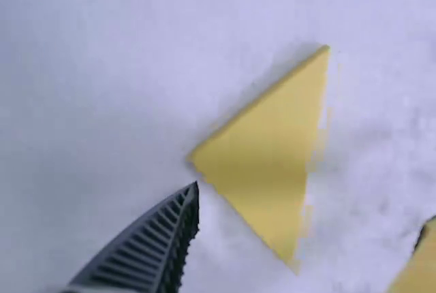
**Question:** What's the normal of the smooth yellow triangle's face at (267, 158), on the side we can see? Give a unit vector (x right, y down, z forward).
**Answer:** x=-0.03, y=0.33, z=-0.94

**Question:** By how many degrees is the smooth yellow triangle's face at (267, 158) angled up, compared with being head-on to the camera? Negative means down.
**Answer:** -22

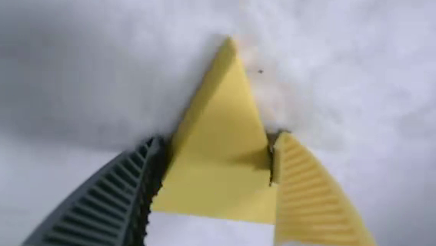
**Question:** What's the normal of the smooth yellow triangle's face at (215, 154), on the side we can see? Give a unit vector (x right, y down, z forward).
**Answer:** x=0.16, y=0.62, z=-0.77

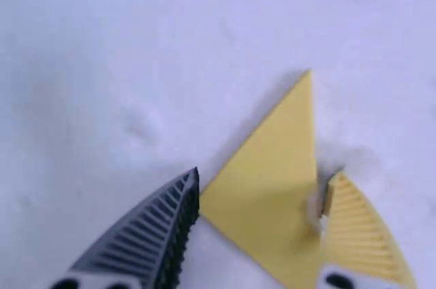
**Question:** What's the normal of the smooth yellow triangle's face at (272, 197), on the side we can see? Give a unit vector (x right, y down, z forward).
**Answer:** x=-0.16, y=0.16, z=-0.98

